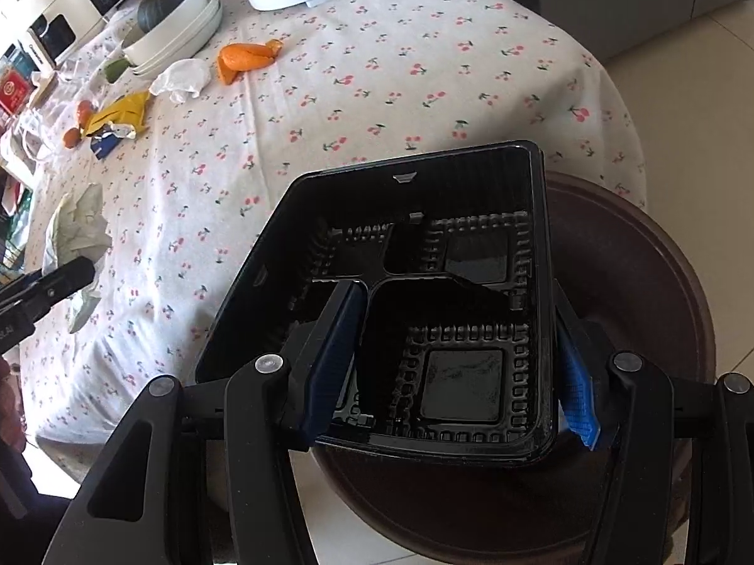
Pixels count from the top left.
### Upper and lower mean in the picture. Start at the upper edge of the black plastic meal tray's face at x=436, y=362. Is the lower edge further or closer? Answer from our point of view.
closer

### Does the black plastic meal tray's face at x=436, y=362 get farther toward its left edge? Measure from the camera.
yes

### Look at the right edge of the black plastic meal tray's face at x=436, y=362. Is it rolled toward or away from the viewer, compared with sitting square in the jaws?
toward

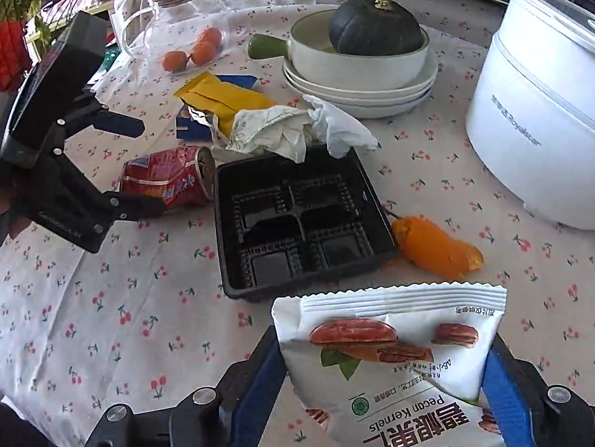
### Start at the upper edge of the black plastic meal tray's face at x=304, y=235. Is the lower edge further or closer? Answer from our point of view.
closer

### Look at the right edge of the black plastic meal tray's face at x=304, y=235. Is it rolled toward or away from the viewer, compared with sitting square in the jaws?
away

